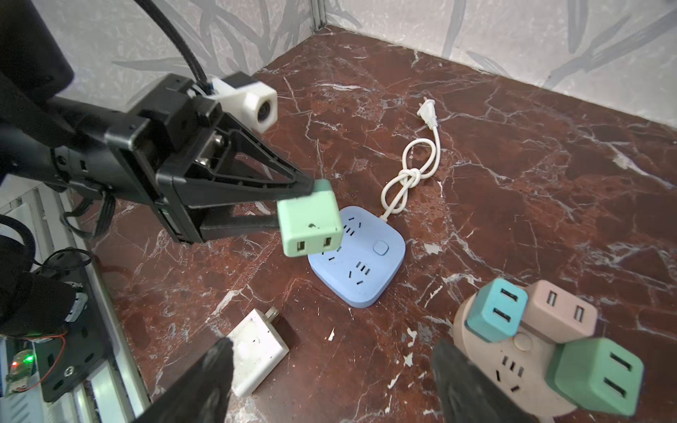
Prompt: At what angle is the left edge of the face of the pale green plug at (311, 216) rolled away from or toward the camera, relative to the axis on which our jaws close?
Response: 6 degrees toward the camera

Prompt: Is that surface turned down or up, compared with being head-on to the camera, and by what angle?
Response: 33 degrees up

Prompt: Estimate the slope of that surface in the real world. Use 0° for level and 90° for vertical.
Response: 14 degrees

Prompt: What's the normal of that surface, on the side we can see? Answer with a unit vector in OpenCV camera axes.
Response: x=0.14, y=-0.56, z=-0.82

